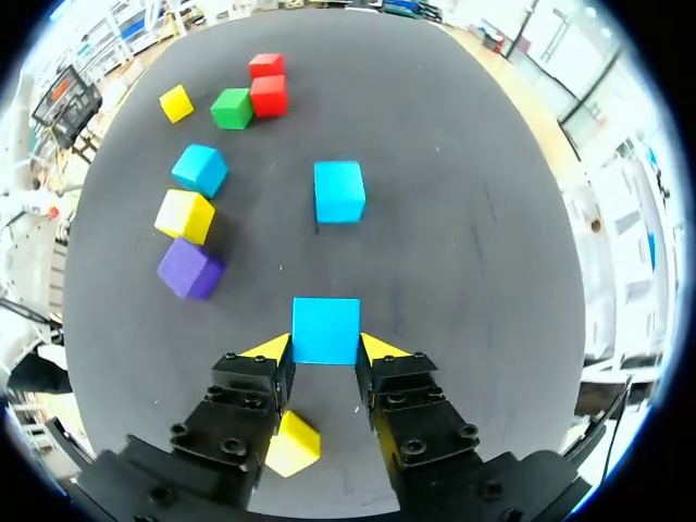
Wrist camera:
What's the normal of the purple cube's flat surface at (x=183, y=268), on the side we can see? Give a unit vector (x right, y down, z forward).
x=0.14, y=-0.20, z=-0.97
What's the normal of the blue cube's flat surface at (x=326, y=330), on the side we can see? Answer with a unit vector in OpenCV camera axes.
x=0.03, y=-0.16, z=-0.99
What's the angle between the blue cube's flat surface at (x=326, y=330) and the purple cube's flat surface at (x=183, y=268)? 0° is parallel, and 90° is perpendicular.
7 degrees
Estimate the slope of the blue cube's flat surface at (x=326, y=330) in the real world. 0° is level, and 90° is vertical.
6 degrees
